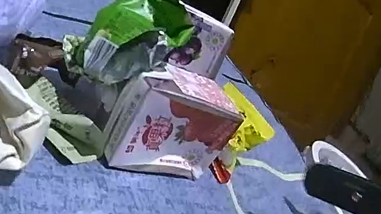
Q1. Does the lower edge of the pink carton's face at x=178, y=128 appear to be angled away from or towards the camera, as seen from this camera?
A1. Away.

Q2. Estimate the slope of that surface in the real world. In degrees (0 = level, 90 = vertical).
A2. 88°.

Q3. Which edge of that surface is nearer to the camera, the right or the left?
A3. Left.

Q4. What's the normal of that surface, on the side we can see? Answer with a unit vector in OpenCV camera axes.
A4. (0.42, 0.65, -0.64)

